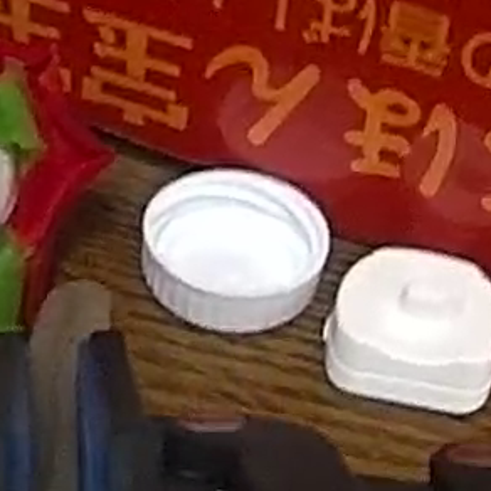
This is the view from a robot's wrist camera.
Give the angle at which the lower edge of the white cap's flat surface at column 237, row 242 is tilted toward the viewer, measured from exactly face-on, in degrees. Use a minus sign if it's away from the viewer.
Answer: 42
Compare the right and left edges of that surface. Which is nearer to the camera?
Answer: The left edge.
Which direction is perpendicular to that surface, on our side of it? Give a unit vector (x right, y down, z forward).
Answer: x=0.14, y=-0.66, z=-0.74
